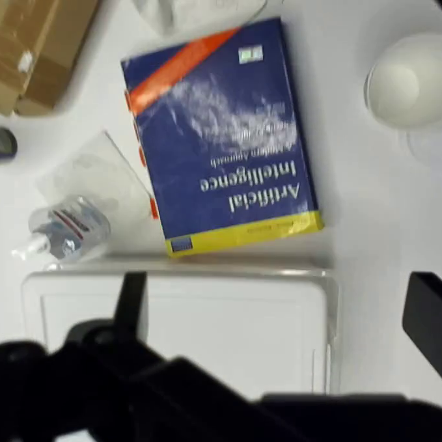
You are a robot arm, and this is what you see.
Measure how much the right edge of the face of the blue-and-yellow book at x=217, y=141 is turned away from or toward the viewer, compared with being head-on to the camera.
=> Toward by 7 degrees.
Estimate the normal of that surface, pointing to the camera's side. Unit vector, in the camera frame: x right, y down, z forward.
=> (-0.11, 0.13, -0.99)
